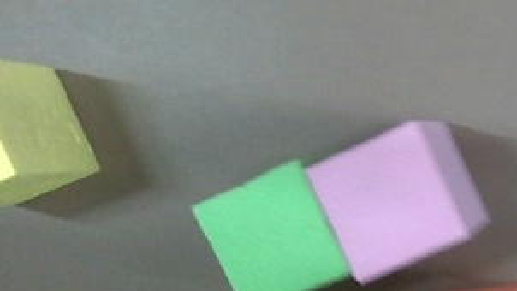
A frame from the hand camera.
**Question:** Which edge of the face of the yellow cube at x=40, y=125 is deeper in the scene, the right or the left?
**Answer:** Right.

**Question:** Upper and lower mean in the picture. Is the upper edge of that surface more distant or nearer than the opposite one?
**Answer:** More distant.

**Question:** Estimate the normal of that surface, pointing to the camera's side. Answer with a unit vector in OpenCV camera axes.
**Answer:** x=0.83, y=-0.38, z=-0.42

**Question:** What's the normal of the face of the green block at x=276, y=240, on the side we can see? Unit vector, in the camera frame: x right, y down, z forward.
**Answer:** x=-0.44, y=0.02, z=-0.90

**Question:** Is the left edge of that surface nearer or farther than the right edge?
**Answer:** Farther.

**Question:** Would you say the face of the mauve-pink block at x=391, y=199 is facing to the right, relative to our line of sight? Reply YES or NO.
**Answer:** NO

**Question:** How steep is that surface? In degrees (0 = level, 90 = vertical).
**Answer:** 2 degrees.

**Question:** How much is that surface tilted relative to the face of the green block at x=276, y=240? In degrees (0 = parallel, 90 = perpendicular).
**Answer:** 2 degrees.

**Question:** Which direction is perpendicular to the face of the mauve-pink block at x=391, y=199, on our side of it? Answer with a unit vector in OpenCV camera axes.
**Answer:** x=-0.46, y=0.04, z=-0.89

